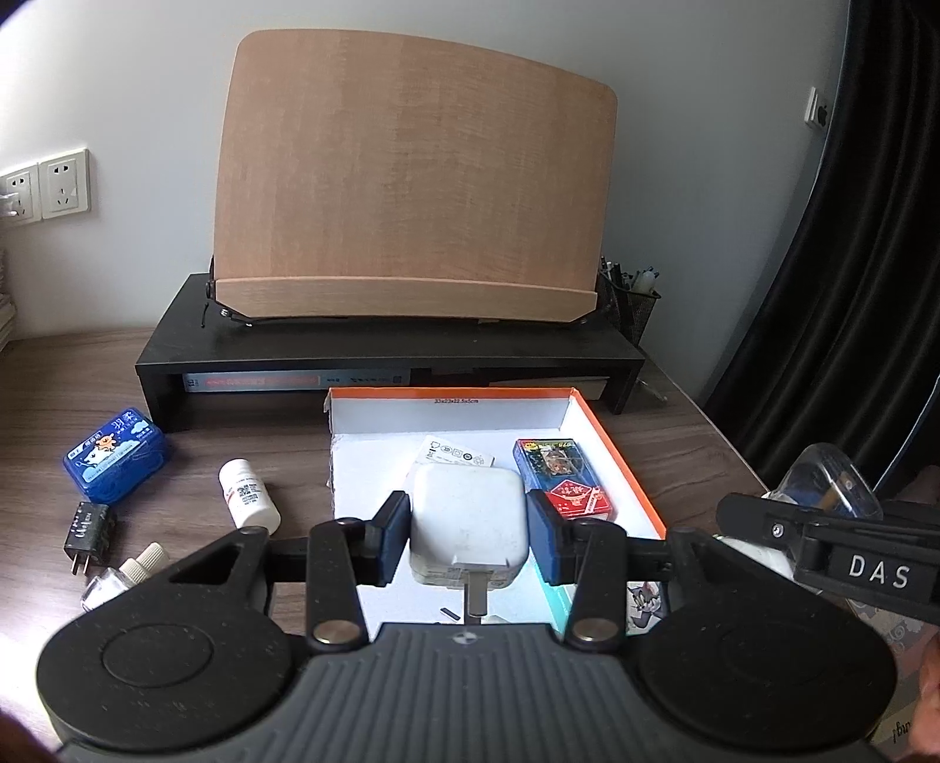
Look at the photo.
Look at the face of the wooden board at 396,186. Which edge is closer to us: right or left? left
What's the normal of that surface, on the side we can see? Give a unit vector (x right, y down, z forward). [0.30, 0.35, -0.88]
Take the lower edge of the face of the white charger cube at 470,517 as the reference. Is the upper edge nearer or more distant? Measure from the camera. more distant
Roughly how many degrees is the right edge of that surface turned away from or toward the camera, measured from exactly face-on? 5° away
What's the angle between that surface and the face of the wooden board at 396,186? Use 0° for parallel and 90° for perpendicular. 73°
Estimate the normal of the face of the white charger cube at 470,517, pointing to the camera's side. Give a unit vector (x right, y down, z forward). [0.07, -0.78, -0.62]
